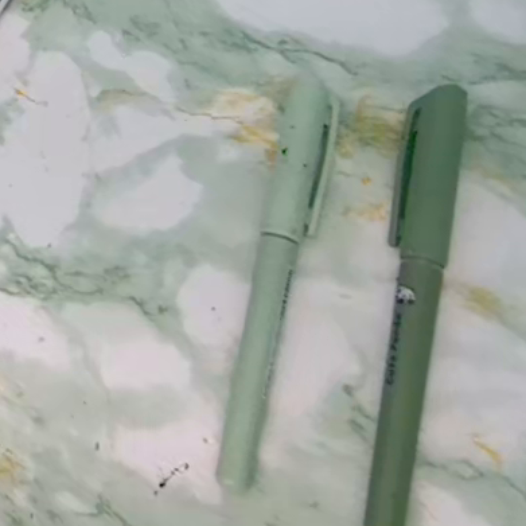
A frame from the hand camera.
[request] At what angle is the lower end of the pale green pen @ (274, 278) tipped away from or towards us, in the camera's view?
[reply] 10° towards
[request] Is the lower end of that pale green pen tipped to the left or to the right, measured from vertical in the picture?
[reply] Left
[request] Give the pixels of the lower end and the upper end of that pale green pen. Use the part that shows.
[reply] (226, 487) and (321, 76)
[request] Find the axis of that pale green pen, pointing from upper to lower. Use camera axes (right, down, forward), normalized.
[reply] [-0.26, 0.95, -0.18]
